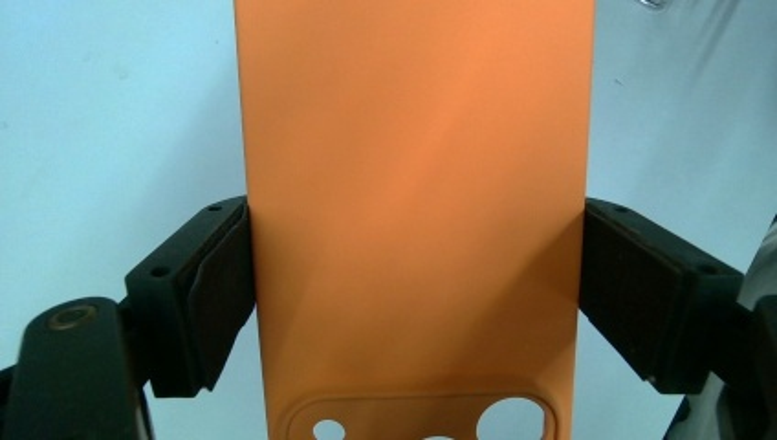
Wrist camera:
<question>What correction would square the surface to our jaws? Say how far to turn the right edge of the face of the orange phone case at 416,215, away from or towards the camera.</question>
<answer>0 degrees</answer>
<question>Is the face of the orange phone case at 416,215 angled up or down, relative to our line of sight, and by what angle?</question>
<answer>8 degrees down</answer>
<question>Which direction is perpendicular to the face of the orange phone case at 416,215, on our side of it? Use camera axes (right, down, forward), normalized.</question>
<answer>x=0.01, y=0.14, z=-0.99</answer>
